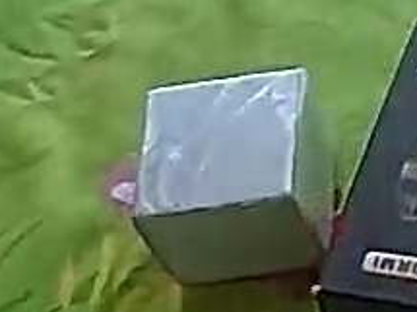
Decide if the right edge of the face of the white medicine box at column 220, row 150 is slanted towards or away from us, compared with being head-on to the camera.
Towards.

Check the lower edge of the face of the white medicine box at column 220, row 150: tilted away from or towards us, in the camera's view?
Towards.

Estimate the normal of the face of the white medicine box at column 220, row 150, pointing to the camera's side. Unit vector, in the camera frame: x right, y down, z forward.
[-0.35, -0.55, -0.76]

